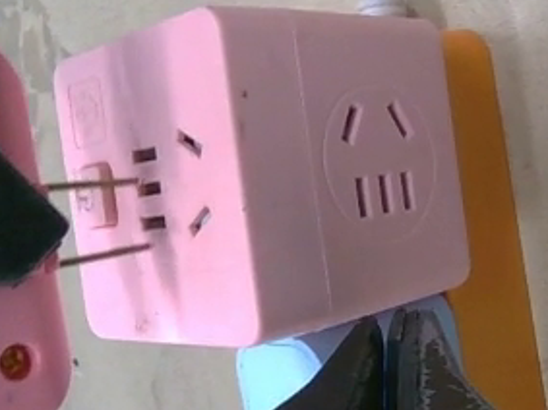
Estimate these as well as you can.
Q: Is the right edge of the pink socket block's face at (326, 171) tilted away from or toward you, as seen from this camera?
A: away
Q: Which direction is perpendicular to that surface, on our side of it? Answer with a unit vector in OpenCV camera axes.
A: x=0.60, y=-0.04, z=-0.80
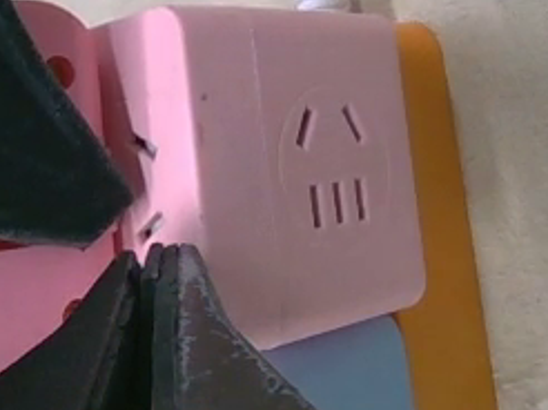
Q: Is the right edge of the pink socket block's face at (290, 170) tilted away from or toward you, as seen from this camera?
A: away
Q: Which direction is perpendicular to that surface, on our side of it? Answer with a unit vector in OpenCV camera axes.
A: x=0.68, y=0.00, z=-0.73
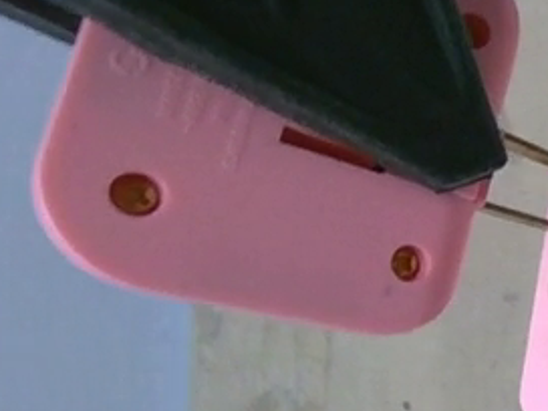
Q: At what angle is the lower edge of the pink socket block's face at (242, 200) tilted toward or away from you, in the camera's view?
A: 1° away
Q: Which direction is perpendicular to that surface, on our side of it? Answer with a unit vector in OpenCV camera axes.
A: x=0.17, y=0.03, z=-0.99
